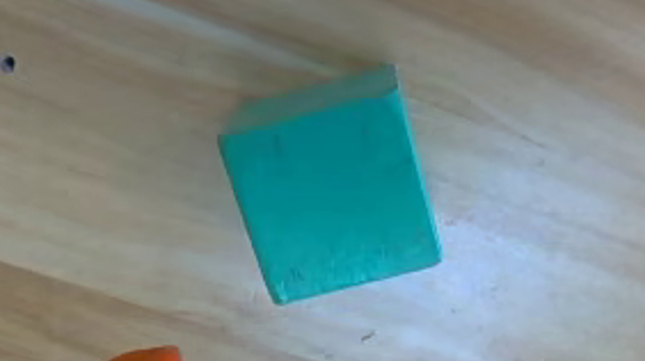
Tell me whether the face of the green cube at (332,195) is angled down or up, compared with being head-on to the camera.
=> Down.
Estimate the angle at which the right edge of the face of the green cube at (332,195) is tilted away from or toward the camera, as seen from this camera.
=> 3 degrees toward.
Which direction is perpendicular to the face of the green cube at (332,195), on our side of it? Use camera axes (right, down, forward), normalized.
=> (-0.06, 0.23, -0.97)
